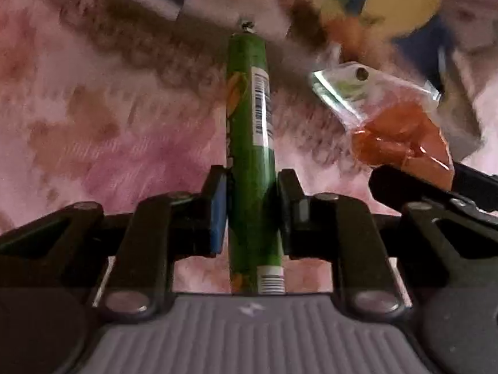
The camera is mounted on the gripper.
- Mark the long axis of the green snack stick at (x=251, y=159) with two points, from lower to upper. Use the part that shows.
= (x=258, y=295) and (x=243, y=22)
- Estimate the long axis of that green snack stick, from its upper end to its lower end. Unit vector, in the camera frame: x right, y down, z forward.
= [0.05, 0.94, -0.35]
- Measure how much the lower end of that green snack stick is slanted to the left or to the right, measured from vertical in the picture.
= to the right by 3°
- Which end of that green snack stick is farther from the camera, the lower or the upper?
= the upper end
